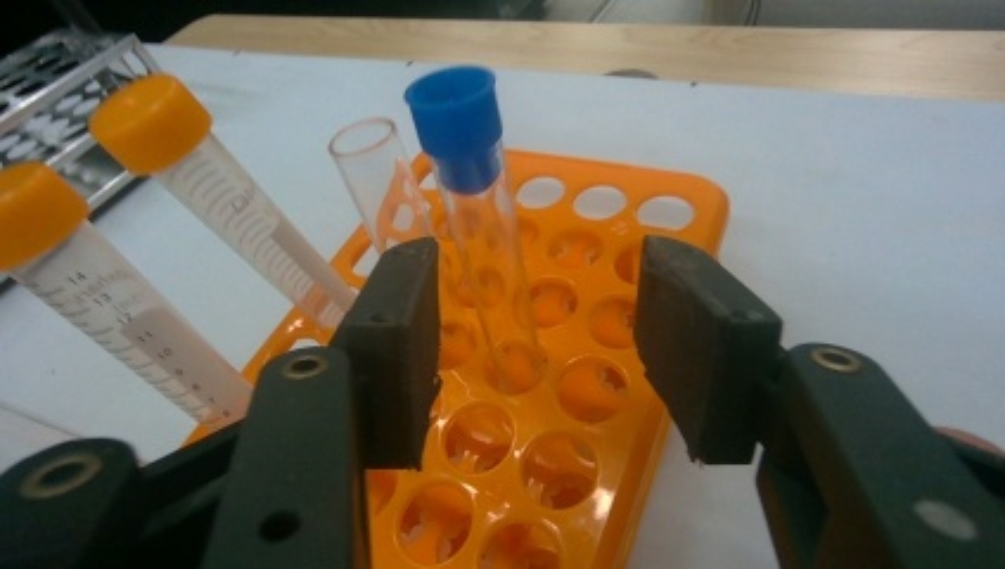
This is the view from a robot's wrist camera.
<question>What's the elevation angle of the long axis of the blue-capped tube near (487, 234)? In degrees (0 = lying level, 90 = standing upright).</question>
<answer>84°</answer>
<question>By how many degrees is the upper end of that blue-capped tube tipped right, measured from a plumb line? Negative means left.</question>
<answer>4</answer>
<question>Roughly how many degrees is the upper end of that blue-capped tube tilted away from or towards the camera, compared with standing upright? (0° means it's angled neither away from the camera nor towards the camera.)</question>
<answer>Away by 4°</answer>
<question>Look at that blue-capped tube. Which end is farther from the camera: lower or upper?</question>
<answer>Lower</answer>
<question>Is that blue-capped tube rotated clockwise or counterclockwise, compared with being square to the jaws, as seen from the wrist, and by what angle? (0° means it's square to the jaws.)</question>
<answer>Counterclockwise by 12°</answer>
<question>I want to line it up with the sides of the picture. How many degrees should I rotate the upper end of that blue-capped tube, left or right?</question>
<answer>Turn it right by 14°</answer>
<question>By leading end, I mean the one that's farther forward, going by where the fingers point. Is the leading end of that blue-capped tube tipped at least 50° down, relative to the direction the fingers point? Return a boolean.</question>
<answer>True</answer>
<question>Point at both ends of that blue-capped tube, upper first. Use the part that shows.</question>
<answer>(445, 69) and (527, 390)</answer>
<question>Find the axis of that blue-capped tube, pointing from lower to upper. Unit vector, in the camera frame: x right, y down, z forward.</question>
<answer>(-0.17, -0.68, -0.71)</answer>
